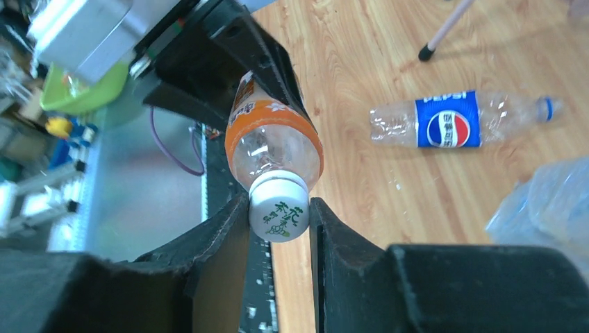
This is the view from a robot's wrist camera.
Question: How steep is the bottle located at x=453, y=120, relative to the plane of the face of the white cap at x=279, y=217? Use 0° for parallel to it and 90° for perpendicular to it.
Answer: 12°

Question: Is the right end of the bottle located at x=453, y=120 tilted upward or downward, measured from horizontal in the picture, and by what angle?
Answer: 4° up

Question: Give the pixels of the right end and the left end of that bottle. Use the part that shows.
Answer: x=561, y=113 and x=370, y=126

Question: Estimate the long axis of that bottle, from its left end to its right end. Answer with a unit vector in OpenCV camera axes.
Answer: (0.97, -0.04, -0.24)

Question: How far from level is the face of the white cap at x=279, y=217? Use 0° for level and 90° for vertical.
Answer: 46°

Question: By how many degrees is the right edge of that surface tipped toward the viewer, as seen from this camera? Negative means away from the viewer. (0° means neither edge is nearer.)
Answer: 4

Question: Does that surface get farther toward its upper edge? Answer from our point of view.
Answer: no

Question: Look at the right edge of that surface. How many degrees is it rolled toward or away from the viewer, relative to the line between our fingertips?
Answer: 1° toward

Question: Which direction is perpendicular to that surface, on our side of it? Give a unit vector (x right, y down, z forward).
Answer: (-0.01, 0.32, -0.95)

